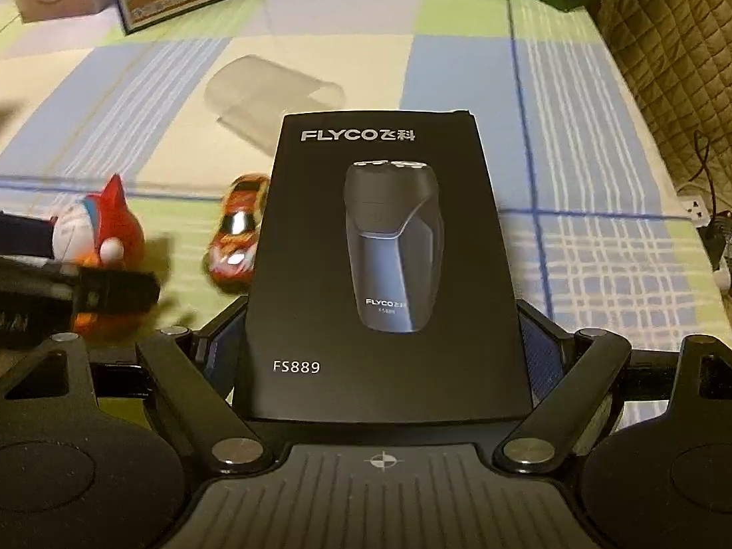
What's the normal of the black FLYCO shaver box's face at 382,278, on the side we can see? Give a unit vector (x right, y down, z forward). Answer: x=-0.02, y=-0.56, z=-0.83
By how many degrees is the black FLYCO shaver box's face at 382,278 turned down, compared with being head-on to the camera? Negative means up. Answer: -34
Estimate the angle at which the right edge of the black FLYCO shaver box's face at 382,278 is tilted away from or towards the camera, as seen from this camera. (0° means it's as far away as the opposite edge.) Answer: 0°
